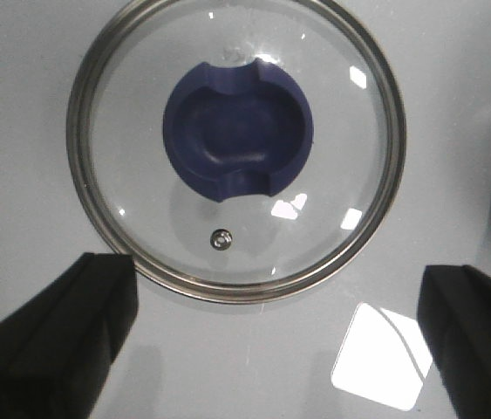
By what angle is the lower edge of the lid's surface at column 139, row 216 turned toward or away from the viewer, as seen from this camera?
away by 4°
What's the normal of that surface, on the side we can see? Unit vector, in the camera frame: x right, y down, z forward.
[-0.02, 0.06, -1.00]
